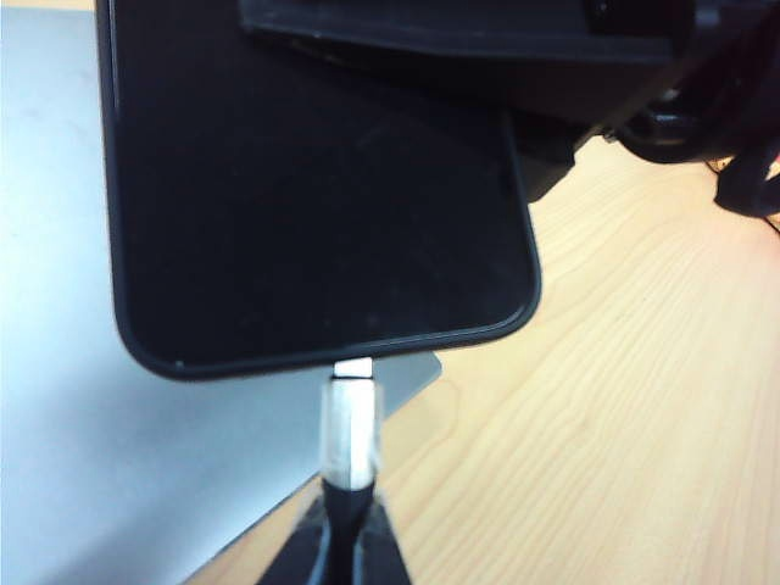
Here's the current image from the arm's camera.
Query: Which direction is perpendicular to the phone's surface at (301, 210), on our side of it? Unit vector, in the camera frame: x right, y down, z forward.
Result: x=0.17, y=-0.22, z=-0.96
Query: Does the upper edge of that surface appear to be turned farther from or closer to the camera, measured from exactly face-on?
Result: farther from the camera
